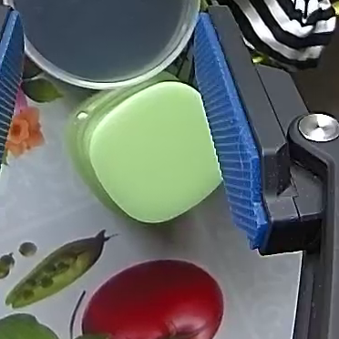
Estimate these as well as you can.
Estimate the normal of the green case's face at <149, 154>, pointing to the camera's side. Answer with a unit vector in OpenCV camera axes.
x=0.28, y=0.18, z=-0.94

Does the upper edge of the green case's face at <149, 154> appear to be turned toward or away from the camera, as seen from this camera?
Toward

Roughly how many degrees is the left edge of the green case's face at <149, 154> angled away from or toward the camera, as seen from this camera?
14 degrees toward

